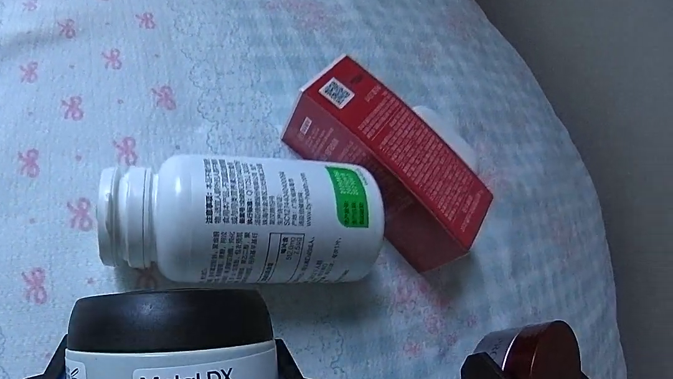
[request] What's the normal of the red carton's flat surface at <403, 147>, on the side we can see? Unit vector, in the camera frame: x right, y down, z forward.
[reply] (0.39, -0.38, -0.84)
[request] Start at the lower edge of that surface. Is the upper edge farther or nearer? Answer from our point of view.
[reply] farther
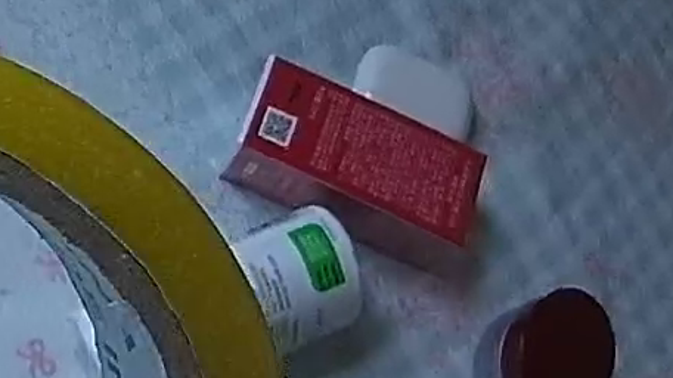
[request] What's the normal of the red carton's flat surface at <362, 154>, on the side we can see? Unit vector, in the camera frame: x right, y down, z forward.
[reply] (0.34, -0.29, -0.90)
